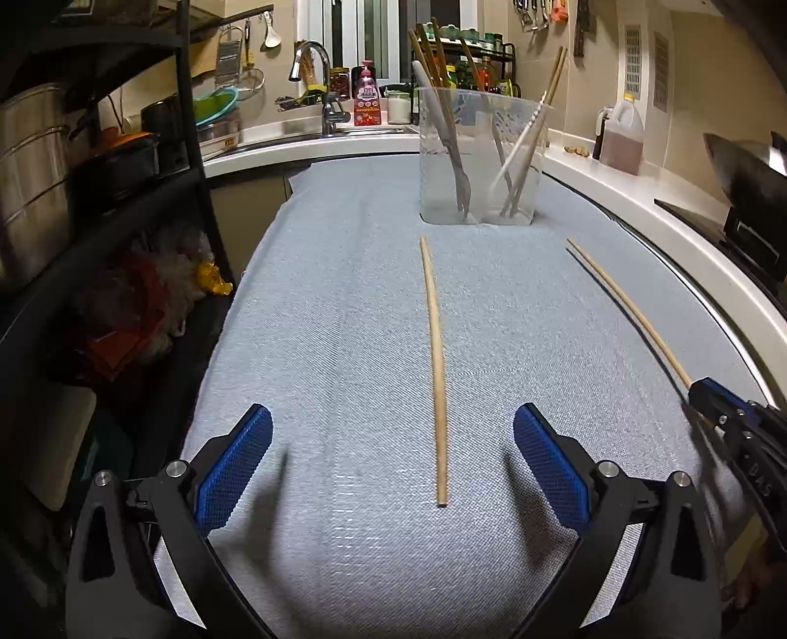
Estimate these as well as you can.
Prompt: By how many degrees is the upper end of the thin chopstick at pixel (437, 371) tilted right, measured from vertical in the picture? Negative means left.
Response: -4

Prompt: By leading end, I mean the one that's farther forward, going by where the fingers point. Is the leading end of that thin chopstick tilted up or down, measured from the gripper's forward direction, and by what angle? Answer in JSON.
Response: {"direction": "up", "degrees": 25}

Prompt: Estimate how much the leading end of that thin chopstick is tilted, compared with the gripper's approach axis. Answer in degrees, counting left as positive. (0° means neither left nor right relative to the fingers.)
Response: -3

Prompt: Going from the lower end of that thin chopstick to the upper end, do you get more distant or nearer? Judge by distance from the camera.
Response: More distant.

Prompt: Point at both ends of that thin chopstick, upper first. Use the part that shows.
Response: (425, 236) and (444, 506)

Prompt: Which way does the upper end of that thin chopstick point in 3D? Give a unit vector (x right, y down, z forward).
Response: [0.05, -0.64, 0.77]

